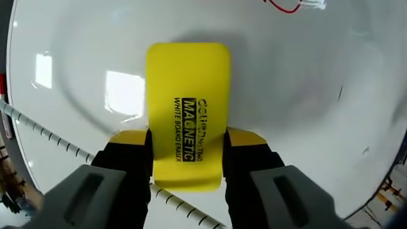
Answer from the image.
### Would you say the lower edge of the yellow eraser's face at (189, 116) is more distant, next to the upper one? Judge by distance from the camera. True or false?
True

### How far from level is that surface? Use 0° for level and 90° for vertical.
6°

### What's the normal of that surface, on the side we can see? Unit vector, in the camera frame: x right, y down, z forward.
x=0.09, y=0.31, z=-0.95

